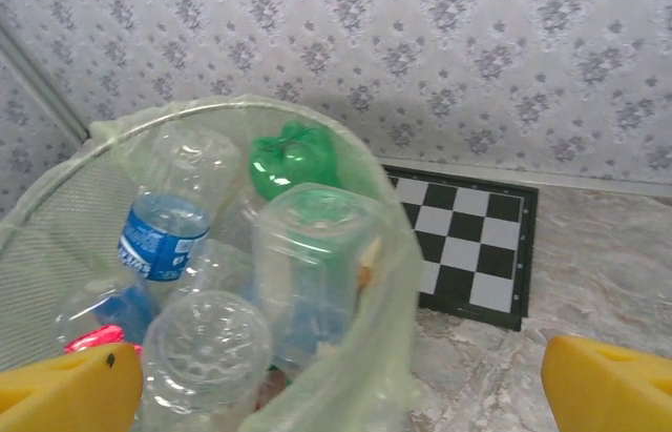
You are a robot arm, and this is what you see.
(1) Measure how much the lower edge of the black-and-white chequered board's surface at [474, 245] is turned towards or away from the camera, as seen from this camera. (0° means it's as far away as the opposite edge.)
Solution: 32 deg towards
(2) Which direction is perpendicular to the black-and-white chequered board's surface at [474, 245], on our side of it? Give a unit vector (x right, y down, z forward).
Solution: [-0.16, -0.59, -0.79]
